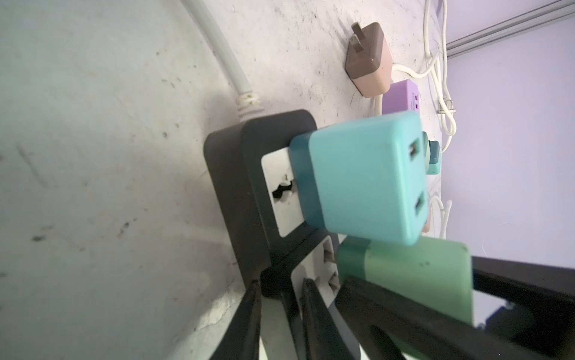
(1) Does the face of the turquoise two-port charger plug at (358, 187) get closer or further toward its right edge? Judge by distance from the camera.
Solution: closer
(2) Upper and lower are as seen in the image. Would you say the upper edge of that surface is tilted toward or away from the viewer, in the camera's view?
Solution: toward
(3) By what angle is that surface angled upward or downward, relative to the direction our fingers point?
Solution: 1 deg down
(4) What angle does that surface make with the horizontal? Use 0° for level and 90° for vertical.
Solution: 88 deg
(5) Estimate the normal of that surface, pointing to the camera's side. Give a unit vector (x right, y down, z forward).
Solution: (-0.64, 0.36, -0.68)
